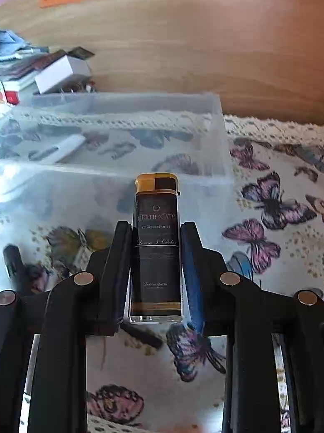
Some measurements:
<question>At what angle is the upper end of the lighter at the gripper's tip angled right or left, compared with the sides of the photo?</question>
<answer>0°</answer>
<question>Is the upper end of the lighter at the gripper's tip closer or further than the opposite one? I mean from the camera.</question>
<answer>further</answer>
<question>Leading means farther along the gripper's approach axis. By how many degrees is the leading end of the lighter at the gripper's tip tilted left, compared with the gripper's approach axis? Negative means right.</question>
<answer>0</answer>
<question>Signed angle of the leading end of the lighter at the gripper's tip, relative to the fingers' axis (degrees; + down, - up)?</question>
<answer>-37</answer>
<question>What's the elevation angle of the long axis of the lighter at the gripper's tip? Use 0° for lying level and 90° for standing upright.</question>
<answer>15°</answer>
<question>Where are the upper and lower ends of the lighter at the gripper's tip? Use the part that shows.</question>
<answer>[156, 173] and [156, 324]</answer>
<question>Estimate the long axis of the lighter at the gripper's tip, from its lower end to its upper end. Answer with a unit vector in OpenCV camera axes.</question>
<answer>[-0.02, -0.88, 0.47]</answer>
